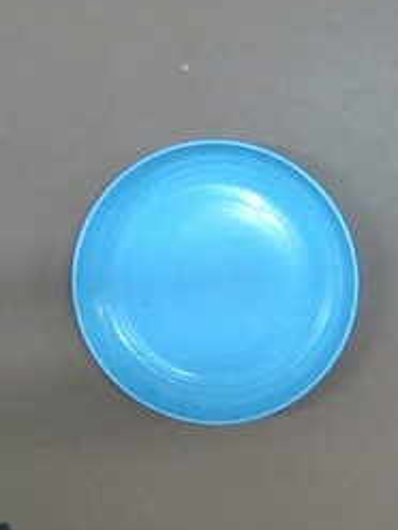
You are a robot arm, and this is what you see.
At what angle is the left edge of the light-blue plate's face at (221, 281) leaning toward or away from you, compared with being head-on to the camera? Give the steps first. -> Normal (right, down, forward): (-0.14, 0.10, -0.99)
Result: Away by 7°
